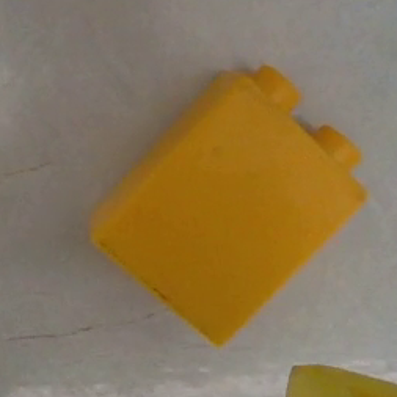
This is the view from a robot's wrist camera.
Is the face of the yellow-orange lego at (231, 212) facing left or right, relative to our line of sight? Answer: right
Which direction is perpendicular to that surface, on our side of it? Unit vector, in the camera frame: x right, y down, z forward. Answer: x=0.17, y=0.23, z=-0.96
